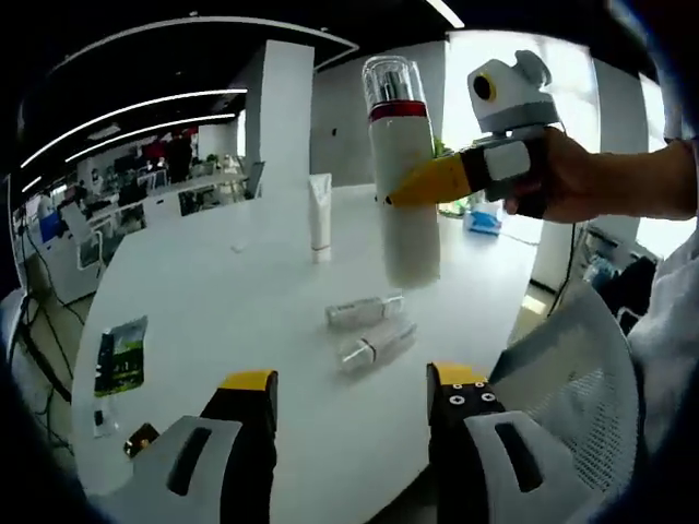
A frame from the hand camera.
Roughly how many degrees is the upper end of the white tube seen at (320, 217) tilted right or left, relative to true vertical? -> left by 1 deg
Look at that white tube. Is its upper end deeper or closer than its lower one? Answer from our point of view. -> closer
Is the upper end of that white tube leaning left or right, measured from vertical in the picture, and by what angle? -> left by 1 deg
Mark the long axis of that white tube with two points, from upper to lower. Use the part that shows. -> (319, 174) and (321, 261)
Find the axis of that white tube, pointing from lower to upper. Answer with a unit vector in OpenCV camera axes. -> [0.02, -0.90, -0.44]
